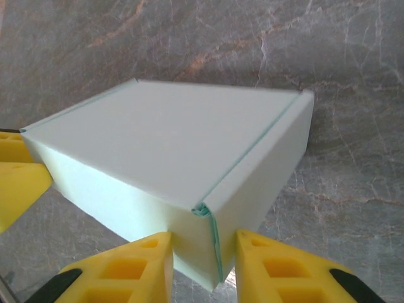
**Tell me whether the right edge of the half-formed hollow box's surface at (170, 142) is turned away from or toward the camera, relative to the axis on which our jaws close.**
toward the camera

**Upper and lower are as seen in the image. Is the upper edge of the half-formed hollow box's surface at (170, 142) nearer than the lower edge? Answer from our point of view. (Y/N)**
N

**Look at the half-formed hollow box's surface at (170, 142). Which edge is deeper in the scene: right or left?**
the left edge

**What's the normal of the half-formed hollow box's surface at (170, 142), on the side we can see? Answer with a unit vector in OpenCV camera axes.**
x=-0.17, y=-0.81, z=-0.56

